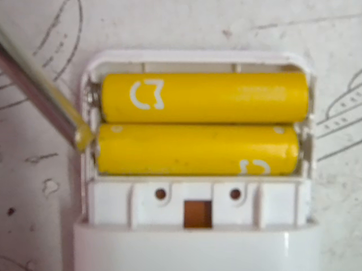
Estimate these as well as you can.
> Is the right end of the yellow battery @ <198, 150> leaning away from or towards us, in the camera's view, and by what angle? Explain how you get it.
Ends: right <298, 149>; left <97, 152>
Axis, left to right (right, down, forward): [1.00, -0.01, 0.00]
Result: Away from us by 3°
